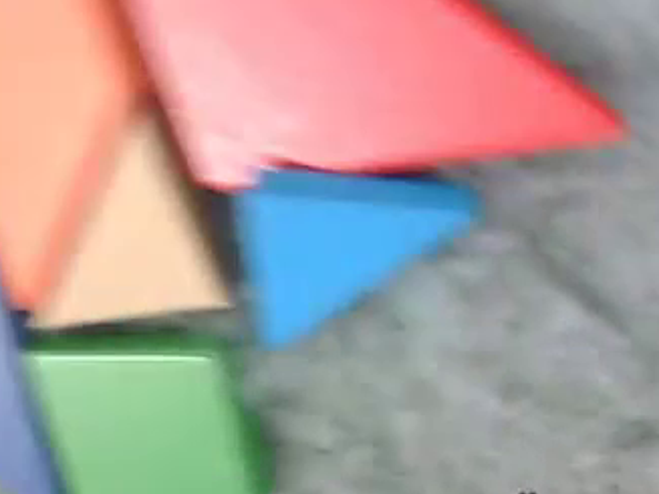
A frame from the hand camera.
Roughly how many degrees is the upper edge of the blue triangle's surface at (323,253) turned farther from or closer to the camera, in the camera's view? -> 30 degrees closer to the camera
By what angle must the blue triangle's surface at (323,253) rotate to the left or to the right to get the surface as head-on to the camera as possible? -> turn it 17 degrees to the right
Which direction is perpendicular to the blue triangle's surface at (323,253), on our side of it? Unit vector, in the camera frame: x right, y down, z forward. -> x=-0.25, y=0.47, z=-0.84
